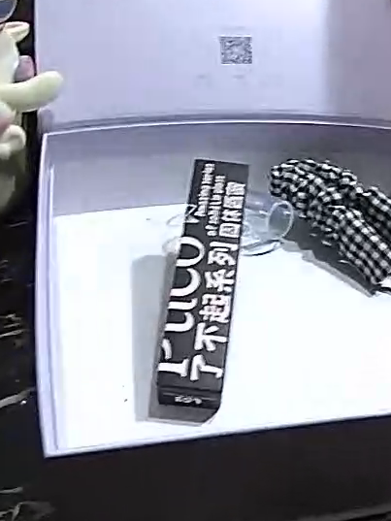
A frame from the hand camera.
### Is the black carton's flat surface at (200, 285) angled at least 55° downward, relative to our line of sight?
No.

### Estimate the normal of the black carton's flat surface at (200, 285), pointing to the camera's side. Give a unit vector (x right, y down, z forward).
x=0.00, y=-0.57, z=-0.82

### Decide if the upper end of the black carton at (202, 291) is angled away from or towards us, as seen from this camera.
Away.

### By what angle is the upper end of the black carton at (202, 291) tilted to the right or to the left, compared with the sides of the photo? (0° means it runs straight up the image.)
Right by 10°.

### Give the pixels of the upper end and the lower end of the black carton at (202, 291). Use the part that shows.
(225, 160) and (181, 423)

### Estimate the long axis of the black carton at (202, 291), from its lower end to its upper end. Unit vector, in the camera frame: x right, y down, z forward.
x=0.14, y=-0.82, z=0.56

